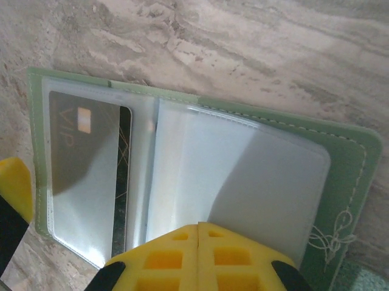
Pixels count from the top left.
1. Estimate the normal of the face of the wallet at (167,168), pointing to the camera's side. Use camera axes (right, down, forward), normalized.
[-0.48, 0.16, -0.86]
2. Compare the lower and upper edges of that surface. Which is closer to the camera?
The upper edge
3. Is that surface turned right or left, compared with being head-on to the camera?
Left
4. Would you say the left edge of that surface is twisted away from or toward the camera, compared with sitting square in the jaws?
Away from the camera
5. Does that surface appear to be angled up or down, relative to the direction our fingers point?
Up
